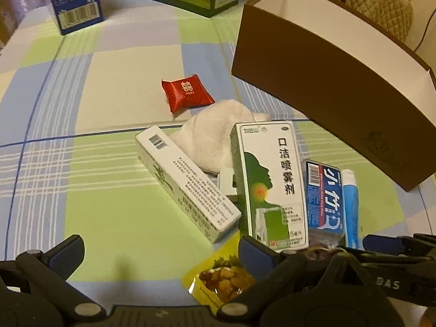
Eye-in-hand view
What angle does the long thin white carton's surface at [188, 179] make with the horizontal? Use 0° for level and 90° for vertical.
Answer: 3°.
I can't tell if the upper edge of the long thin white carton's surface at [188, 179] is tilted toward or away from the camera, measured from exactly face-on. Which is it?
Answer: Away.
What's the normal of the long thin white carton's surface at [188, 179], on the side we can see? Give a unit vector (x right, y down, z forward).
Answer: [0.14, -0.52, -0.84]
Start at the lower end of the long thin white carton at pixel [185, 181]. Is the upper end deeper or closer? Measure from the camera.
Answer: Deeper.
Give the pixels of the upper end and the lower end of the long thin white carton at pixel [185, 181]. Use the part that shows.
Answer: [140, 131] and [228, 232]
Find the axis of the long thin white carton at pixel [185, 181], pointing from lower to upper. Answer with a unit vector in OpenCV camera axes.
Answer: [-0.67, -0.69, 0.29]
